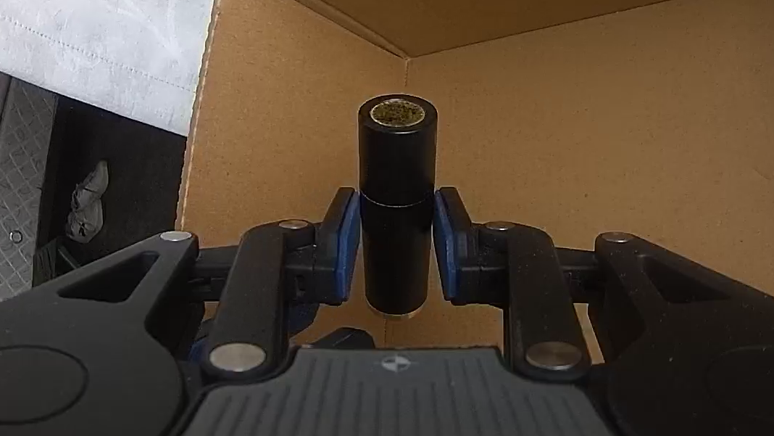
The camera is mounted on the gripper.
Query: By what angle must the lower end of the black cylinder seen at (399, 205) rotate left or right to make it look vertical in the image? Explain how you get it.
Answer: Ends: lower (394, 315); upper (404, 95)
Result: Turn it right by 3°
